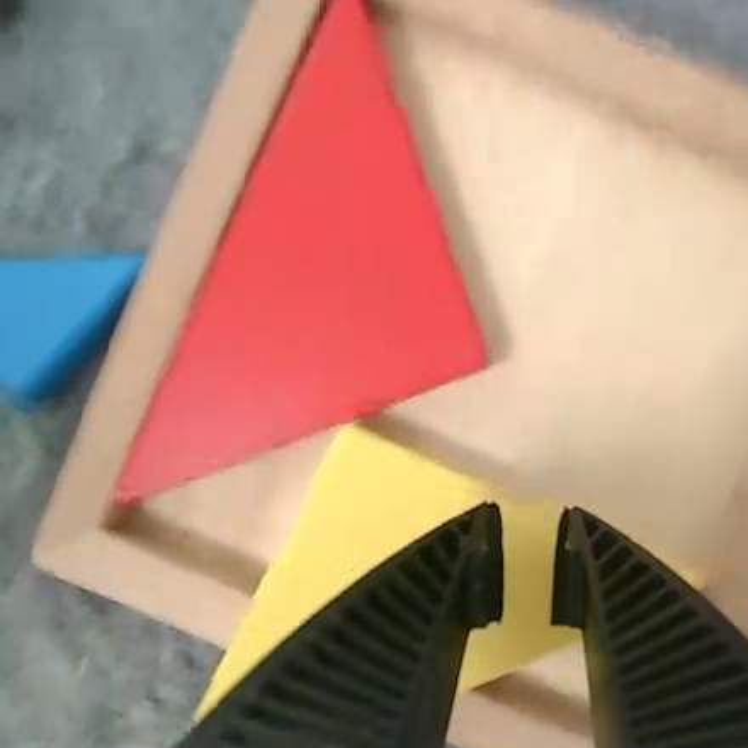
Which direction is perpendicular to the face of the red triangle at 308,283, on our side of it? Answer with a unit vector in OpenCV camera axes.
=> (-0.21, -0.01, -0.98)
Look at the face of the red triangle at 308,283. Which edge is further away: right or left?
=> Left
